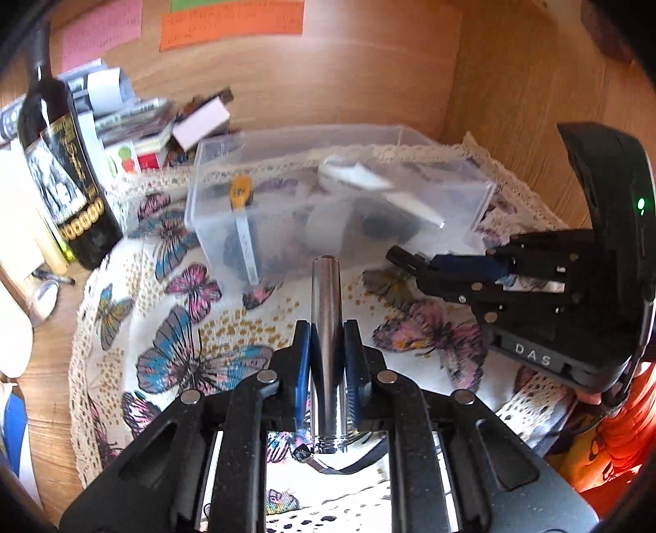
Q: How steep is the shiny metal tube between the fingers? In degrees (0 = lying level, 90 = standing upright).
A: 8 degrees
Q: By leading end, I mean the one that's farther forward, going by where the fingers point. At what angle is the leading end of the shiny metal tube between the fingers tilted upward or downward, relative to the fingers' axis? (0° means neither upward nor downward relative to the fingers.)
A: Up by 40 degrees
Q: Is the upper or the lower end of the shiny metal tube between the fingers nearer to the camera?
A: Lower
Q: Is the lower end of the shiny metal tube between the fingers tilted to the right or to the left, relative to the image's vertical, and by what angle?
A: Right by 1 degree
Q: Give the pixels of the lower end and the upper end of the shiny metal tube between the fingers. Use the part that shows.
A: (x=329, y=453) and (x=324, y=256)
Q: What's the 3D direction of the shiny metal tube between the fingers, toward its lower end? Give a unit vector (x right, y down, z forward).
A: (0.02, 0.82, -0.57)
